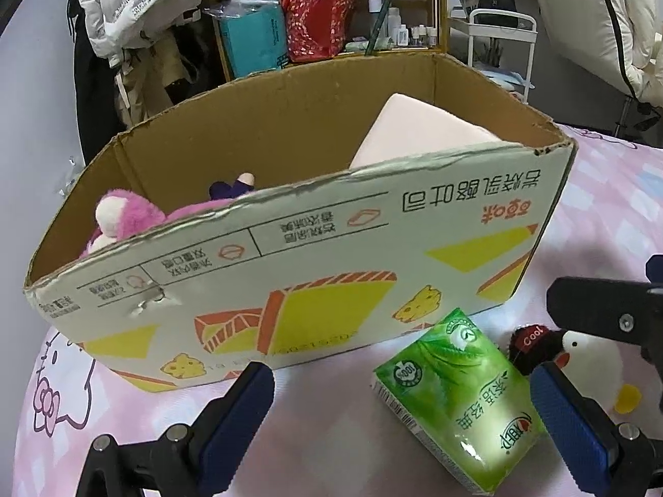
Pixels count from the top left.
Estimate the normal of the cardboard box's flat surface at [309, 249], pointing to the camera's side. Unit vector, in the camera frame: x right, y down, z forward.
[0.19, 0.71, -0.68]

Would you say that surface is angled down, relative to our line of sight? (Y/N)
Y

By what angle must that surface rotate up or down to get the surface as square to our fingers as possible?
turn it 39 deg up

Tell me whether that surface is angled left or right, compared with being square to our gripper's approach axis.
right

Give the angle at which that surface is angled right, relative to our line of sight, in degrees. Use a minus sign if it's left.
12

